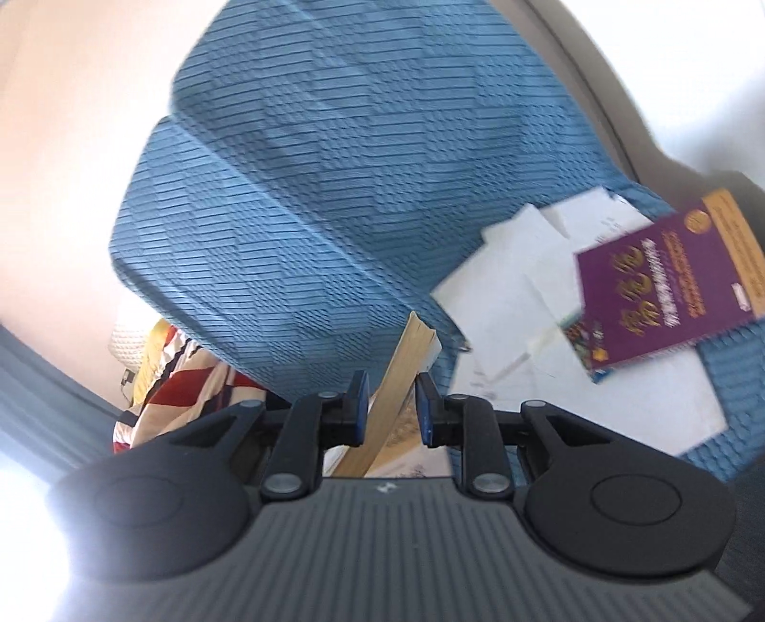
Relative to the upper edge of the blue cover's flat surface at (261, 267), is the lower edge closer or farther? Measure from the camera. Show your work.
Normal (right, down, forward): (-0.07, 0.64, -0.76)
Result: farther
